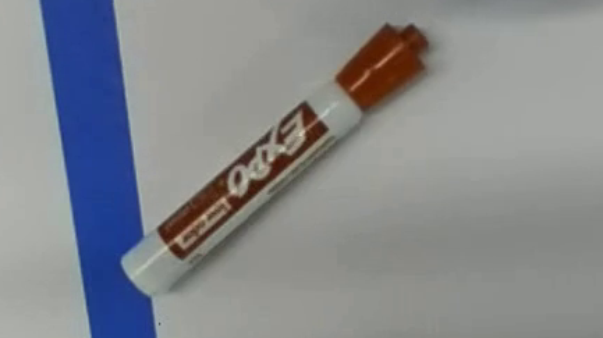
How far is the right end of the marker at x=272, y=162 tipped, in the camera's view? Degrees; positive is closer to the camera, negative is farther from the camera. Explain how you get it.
Ends: right x=421, y=33; left x=132, y=282
Axis, left to right (right, down, forward): (0.76, -0.65, -0.08)
Result: 6
